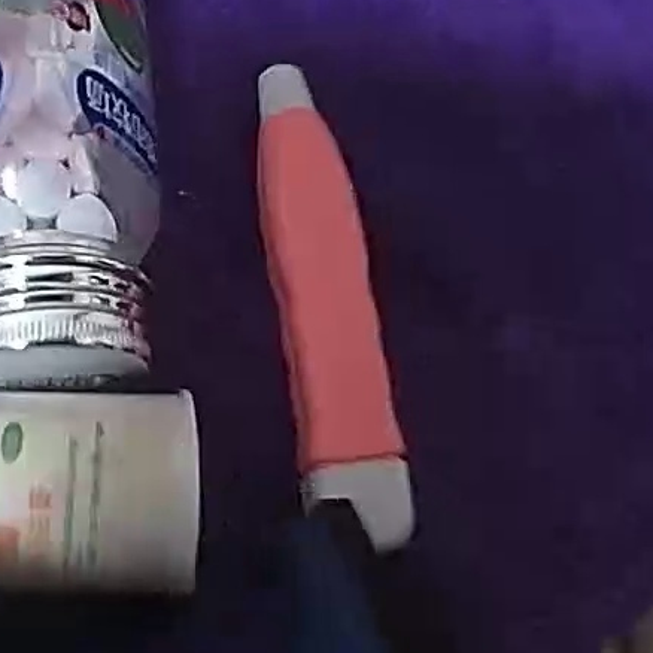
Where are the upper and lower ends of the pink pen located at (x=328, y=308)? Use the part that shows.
(x=276, y=66) and (x=370, y=553)
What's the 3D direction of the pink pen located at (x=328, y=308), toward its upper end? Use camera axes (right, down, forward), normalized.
x=-0.18, y=-0.93, z=0.32
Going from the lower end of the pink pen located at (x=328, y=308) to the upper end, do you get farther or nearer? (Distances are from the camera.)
farther
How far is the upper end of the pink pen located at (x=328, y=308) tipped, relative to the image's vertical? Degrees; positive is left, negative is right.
11
